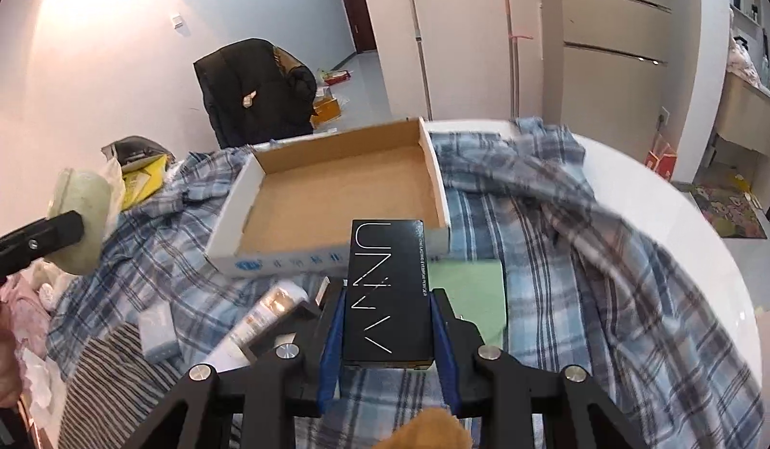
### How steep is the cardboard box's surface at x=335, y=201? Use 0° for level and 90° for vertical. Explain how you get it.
Normal (right, down, forward): (-0.18, -0.66, -0.73)
Up: (-0.18, -0.68, -0.71)
Result: 2 degrees

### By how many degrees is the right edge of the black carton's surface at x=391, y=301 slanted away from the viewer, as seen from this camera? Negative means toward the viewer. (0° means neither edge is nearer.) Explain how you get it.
Normal (right, down, forward): (-0.01, -0.62, -0.79)
Result: 1

